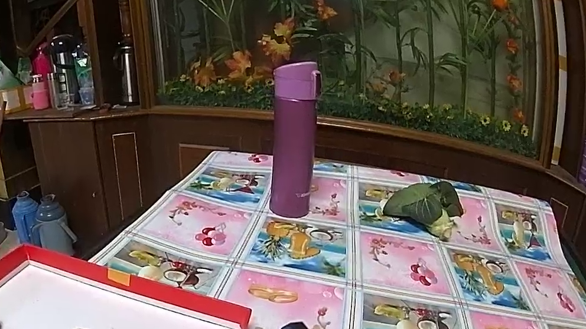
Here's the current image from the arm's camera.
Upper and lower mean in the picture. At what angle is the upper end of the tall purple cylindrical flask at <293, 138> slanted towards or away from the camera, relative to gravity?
towards by 1°
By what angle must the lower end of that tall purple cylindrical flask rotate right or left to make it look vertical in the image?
turn it right by 3°
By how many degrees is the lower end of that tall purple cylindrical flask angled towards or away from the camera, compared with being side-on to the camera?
away by 15°
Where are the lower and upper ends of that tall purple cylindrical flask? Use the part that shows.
<287, 217> and <295, 60>
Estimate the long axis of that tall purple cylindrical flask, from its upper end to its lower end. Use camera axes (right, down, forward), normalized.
x=-0.09, y=0.95, z=0.31
